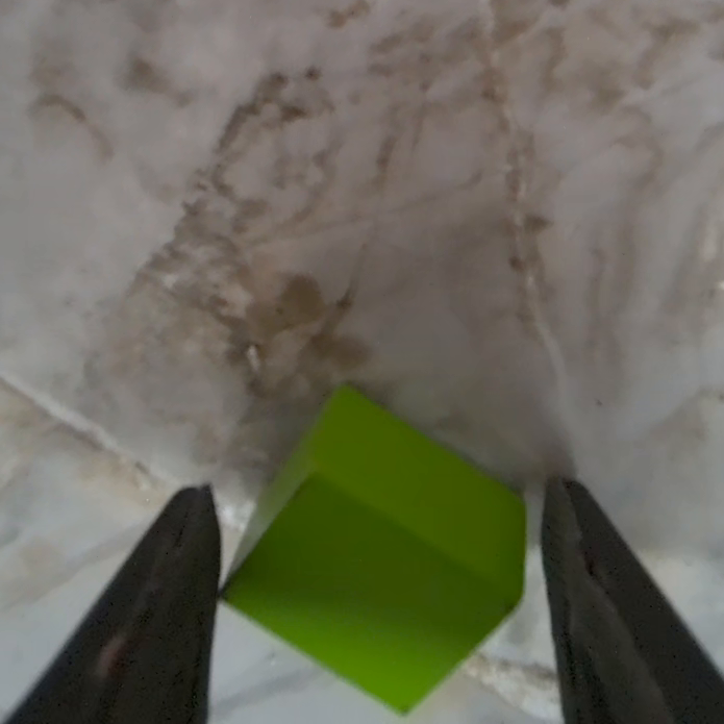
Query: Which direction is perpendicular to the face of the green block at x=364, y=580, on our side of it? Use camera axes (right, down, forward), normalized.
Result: x=-0.19, y=0.55, z=-0.81
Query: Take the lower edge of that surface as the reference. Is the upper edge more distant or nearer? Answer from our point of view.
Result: nearer
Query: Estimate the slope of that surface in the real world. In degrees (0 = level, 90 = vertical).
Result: 5°
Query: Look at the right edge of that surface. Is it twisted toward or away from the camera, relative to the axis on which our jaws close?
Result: toward the camera
